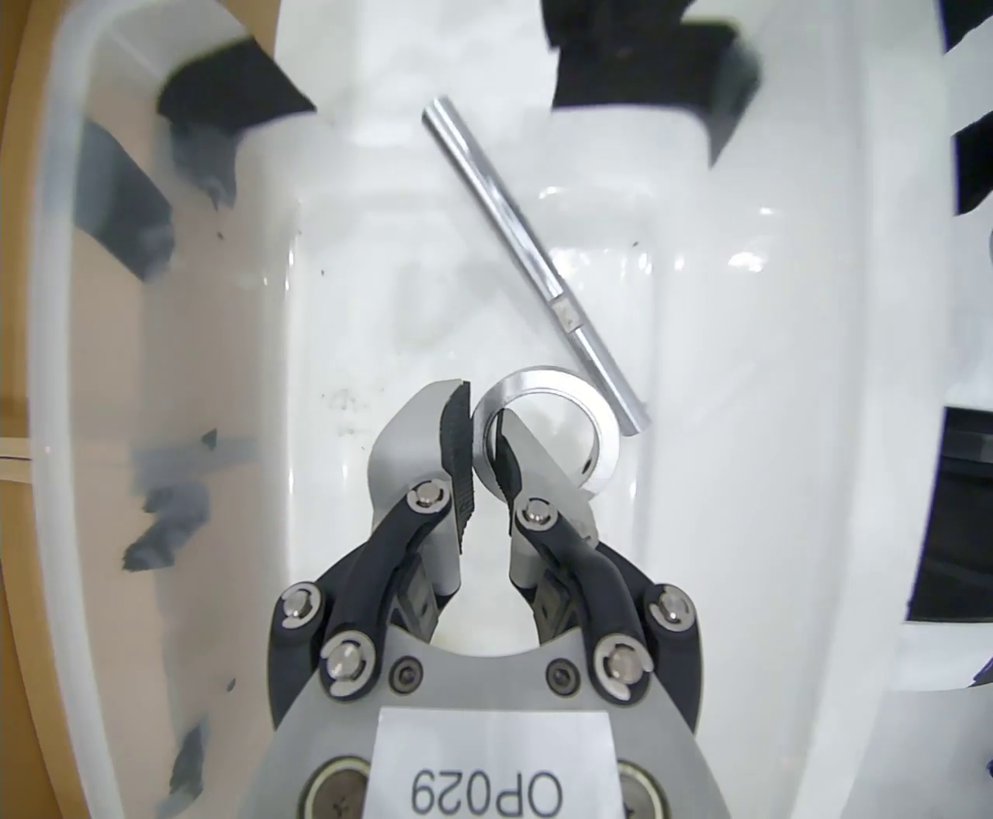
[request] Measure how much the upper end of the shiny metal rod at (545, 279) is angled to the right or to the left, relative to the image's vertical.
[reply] 33° left
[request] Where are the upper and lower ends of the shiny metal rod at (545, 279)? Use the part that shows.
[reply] (430, 103) and (641, 432)
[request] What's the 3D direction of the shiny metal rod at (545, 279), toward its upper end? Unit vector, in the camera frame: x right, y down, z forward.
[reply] (-0.55, -0.83, -0.09)
